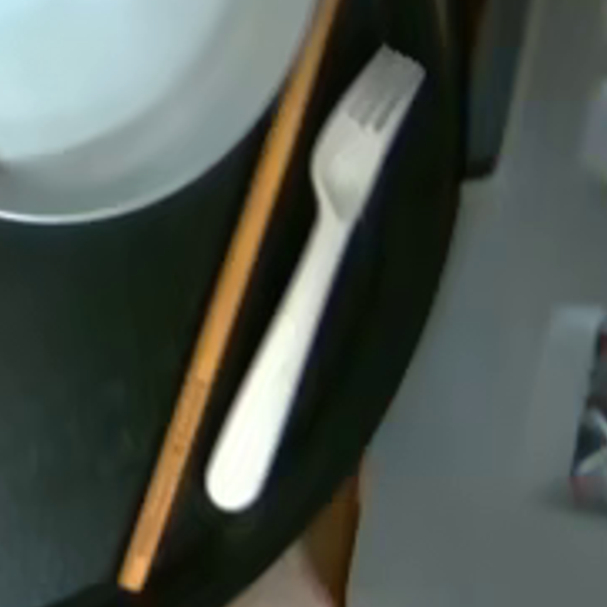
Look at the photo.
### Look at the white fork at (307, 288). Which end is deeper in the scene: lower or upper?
the upper end

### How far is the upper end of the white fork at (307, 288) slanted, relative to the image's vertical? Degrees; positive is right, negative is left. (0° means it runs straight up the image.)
21

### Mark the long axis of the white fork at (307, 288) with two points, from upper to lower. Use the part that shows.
(396, 52) and (223, 508)

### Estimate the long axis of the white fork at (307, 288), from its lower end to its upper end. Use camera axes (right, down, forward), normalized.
(0.33, -0.93, 0.16)

